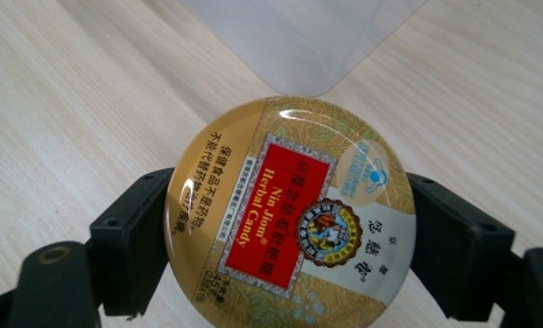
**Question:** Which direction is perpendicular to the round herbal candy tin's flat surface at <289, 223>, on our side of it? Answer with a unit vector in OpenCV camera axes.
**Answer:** [0.05, -0.13, -0.99]

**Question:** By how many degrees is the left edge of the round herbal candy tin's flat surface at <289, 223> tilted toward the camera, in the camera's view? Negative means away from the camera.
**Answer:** 6

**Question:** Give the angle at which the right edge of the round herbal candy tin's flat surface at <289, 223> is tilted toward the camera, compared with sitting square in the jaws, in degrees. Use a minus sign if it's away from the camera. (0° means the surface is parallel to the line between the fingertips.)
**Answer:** 1

